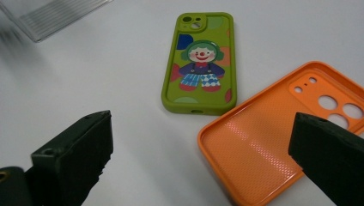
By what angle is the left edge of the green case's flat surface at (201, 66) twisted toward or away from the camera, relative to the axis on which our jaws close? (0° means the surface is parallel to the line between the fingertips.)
6 deg away
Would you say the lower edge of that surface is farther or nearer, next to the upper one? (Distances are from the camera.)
Nearer
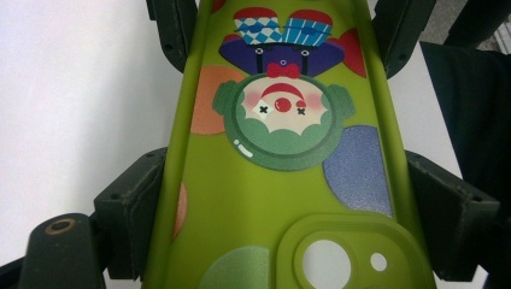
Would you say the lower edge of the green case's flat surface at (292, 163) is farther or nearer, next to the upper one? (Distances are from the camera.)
Nearer
